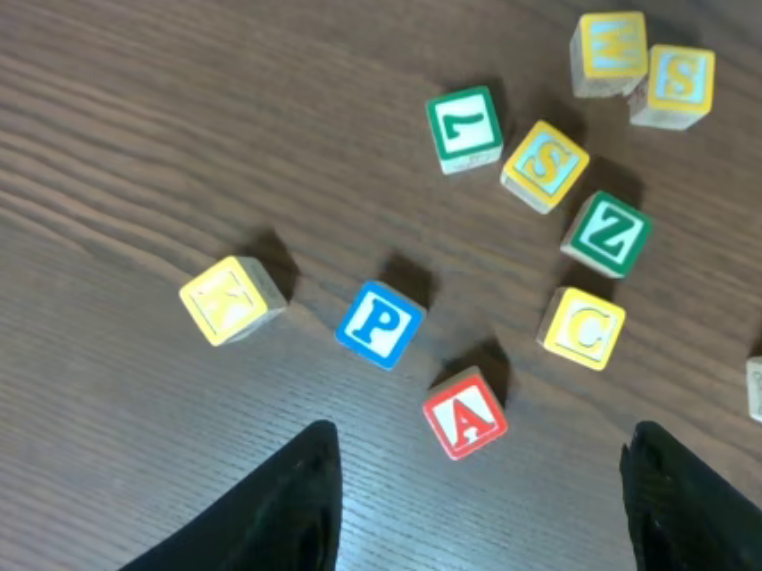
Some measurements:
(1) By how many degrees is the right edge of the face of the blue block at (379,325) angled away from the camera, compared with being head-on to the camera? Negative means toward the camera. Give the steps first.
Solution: Normal (right, down, forward): (-0.13, -0.01, -0.99)
Result: -7
